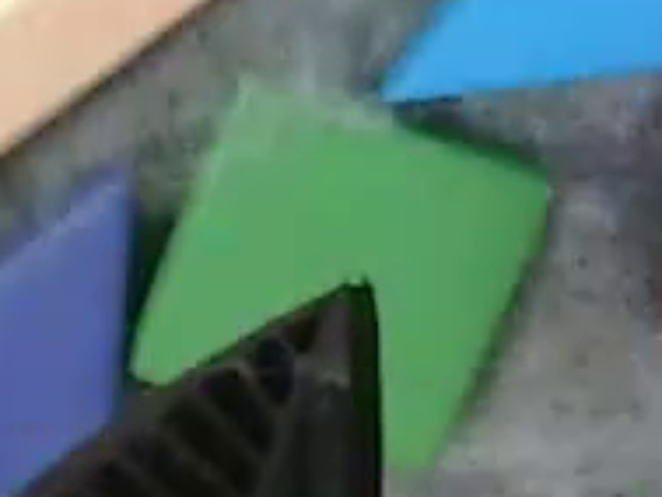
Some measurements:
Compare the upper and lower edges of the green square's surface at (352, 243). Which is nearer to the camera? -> the upper edge
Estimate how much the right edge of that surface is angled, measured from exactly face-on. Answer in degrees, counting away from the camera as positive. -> 5
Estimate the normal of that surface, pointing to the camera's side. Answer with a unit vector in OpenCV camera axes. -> [0.08, 0.34, -0.94]
